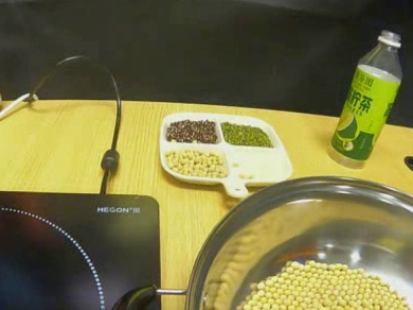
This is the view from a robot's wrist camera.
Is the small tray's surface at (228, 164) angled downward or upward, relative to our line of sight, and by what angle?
53 deg up
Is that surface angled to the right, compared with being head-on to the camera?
yes
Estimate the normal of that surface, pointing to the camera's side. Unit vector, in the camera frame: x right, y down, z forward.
x=0.11, y=-0.81, z=-0.57
